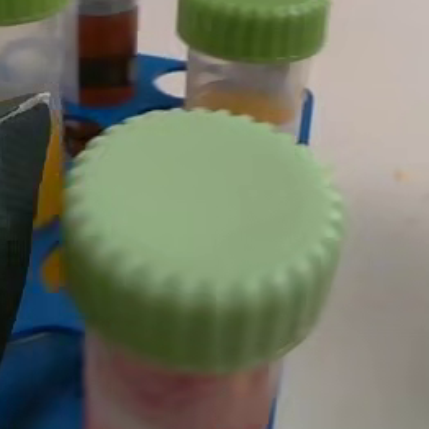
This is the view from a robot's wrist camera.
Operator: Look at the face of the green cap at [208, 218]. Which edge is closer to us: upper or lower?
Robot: lower
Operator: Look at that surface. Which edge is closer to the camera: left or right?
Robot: left
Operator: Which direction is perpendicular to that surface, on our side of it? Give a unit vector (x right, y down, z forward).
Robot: (0.13, -0.74, -0.66)
